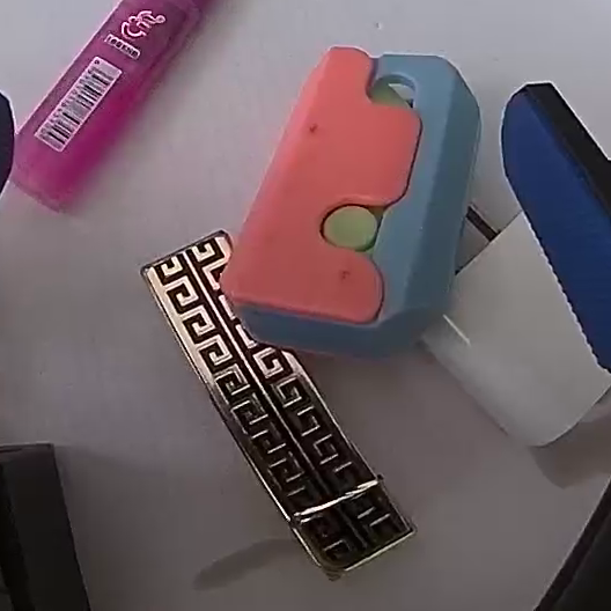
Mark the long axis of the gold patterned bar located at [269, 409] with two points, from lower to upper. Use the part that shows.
[389, 548] and [159, 259]
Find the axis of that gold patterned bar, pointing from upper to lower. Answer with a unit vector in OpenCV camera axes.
x=0.60, y=0.79, z=-0.10
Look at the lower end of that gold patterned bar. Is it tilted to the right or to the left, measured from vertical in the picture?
right
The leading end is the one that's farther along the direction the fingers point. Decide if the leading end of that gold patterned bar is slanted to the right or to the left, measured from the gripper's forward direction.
left
